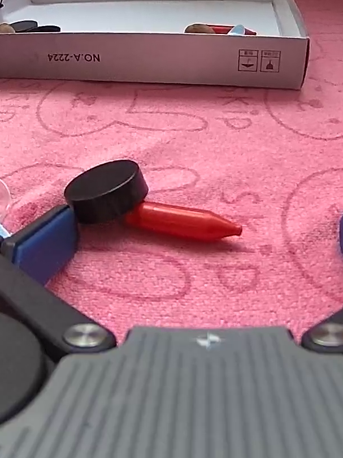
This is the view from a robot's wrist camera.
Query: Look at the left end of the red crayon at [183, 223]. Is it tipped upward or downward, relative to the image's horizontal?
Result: upward
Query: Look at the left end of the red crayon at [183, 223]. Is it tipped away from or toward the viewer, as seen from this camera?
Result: away from the viewer
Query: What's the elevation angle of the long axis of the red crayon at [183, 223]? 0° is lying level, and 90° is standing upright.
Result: 0 degrees
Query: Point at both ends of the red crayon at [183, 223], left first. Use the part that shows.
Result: [125, 212] and [242, 231]
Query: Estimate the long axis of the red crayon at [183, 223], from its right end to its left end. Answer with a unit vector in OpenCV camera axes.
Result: [-0.96, -0.16, 0.22]
